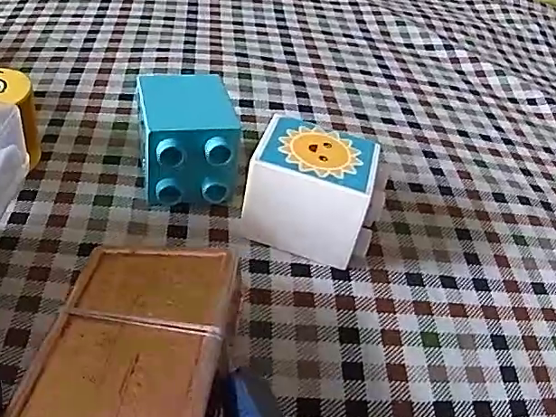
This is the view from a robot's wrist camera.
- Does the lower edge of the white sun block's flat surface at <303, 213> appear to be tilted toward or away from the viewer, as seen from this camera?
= away
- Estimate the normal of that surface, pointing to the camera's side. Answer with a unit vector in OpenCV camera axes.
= [-0.26, 0.56, -0.79]
